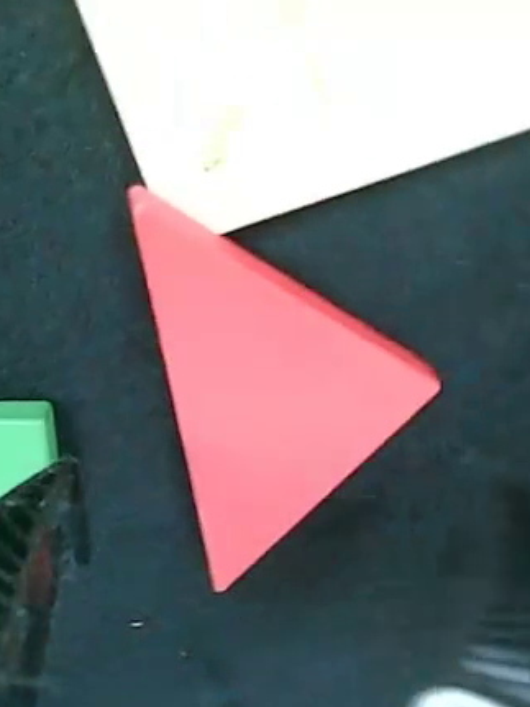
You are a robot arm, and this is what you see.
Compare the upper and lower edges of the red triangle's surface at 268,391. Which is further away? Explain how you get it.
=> Normal (right, down, forward): [0.06, 0.45, -0.89]
Result: Lower
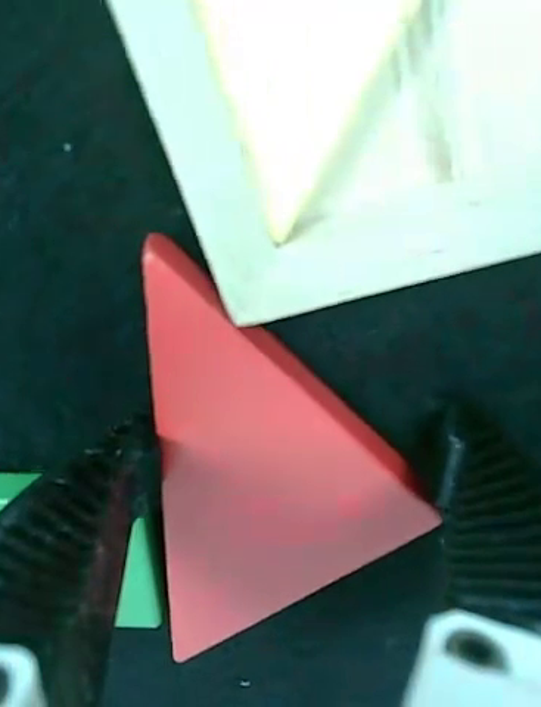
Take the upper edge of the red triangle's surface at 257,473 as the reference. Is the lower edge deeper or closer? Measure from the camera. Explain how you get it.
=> Normal (right, down, forward): [-0.12, 0.51, -0.85]
Result: Deeper
